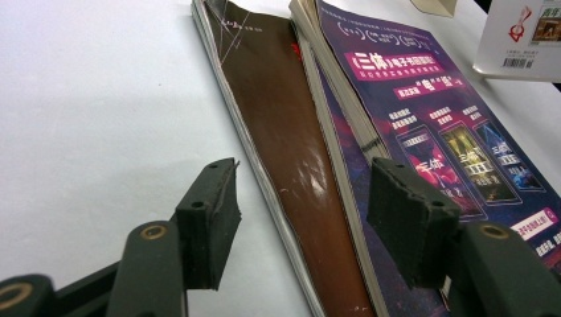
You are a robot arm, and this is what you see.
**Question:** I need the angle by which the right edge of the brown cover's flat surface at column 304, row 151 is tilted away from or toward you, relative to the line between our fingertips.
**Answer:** 26 degrees away from me

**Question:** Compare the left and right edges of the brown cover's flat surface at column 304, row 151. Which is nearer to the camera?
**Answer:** the left edge

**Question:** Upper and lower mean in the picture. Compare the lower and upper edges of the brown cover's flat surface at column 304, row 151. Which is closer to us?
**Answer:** the lower edge

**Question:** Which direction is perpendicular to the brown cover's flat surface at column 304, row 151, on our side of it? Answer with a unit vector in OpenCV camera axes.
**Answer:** (0.44, -0.49, -0.75)

